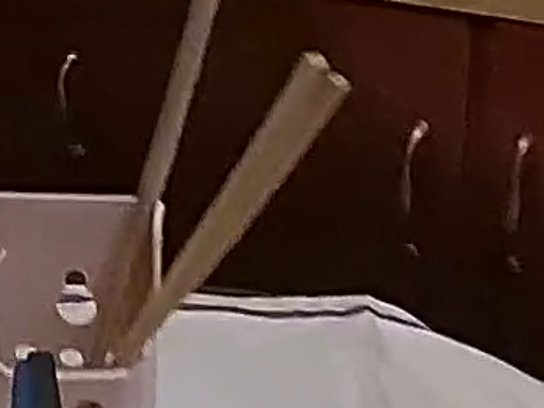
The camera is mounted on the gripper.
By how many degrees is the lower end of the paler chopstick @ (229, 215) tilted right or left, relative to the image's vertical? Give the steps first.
Ends: lower (117, 361); upper (335, 66)
Result: left by 37 degrees
